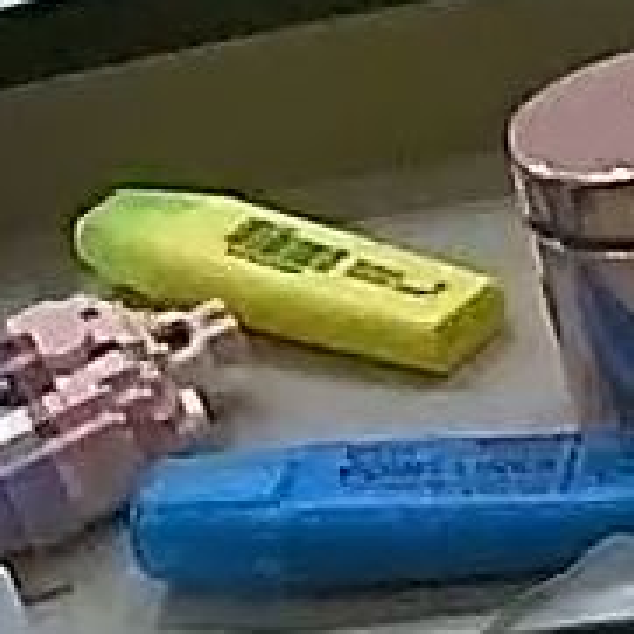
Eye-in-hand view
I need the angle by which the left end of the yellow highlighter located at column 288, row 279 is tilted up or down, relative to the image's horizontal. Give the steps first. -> Ends: left column 72, row 216; right column 504, row 344
Result: 16° up
